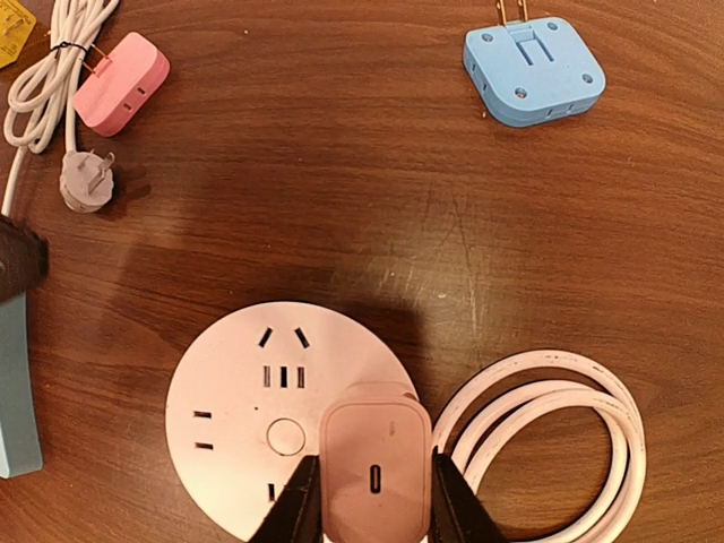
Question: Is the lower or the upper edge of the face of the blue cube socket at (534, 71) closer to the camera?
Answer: lower

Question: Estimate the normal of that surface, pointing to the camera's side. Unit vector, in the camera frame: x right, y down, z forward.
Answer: (-0.13, -0.14, -0.98)

